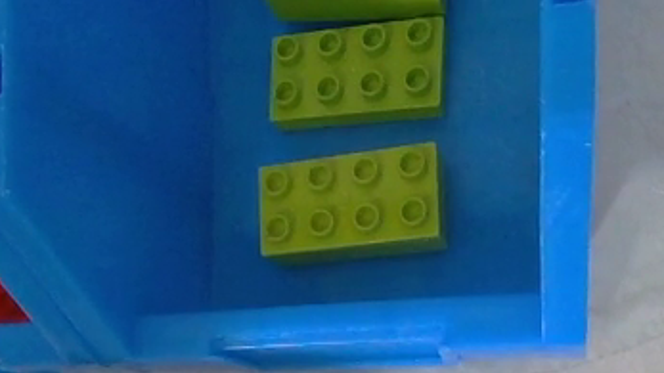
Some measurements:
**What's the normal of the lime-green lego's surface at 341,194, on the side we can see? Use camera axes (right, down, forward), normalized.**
[-0.30, -0.33, -0.90]

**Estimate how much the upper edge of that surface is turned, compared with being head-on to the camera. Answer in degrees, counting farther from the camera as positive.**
20

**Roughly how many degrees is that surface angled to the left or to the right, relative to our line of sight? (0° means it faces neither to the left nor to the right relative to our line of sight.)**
18° to the left

